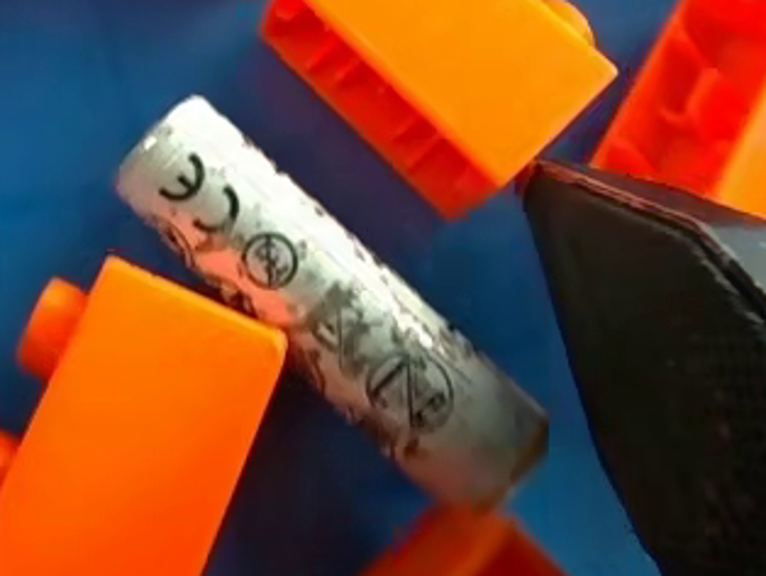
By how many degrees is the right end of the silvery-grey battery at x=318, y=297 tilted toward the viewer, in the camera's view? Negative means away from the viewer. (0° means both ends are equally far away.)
-5
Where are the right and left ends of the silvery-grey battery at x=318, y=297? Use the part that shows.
x=514, y=484 and x=147, y=136
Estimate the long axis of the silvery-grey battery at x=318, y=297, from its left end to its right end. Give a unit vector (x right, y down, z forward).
[0.72, 0.69, 0.12]
